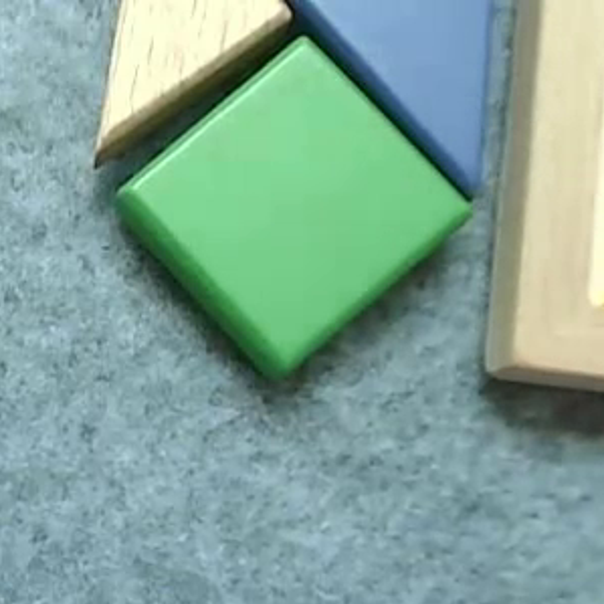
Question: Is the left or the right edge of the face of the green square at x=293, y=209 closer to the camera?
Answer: left

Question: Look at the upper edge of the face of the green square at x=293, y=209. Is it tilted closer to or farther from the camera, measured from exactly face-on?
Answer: farther

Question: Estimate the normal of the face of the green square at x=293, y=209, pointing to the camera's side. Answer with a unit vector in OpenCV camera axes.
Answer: (0.24, -0.27, -0.93)

